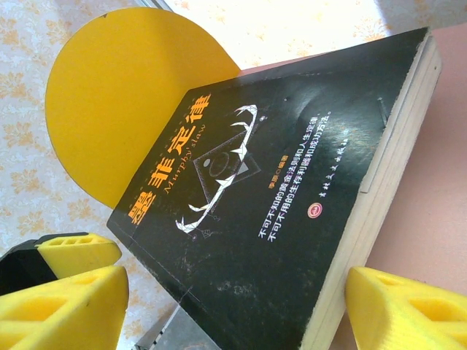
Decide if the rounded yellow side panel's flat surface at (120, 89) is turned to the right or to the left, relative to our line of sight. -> right
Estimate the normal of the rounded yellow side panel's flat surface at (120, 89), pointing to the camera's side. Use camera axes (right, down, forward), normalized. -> (0.55, 0.18, -0.82)
